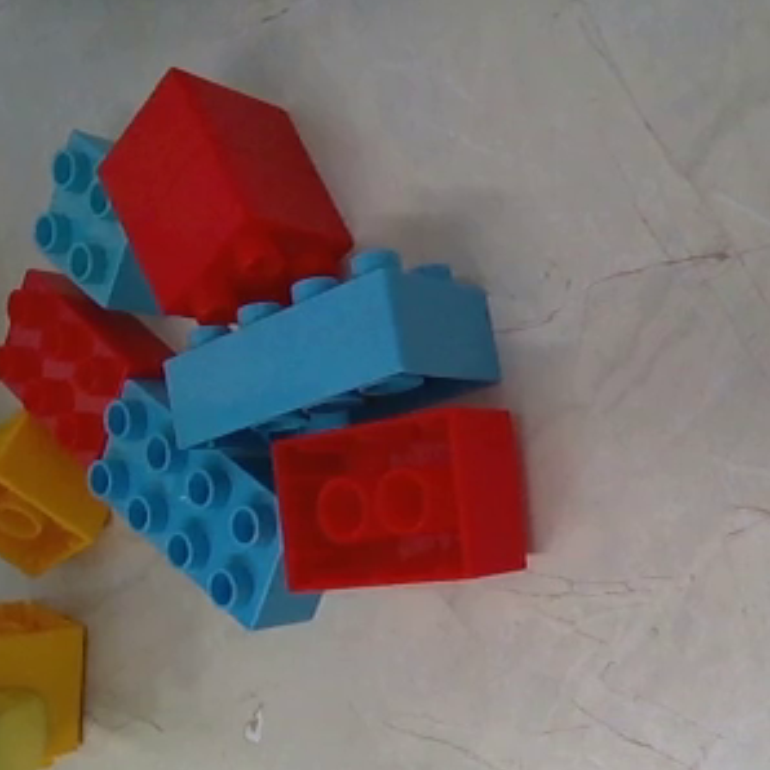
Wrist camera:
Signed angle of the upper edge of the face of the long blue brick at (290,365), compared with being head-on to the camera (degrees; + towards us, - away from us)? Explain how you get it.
Normal (right, down, forward): (-0.65, -0.04, -0.76)
Result: -4
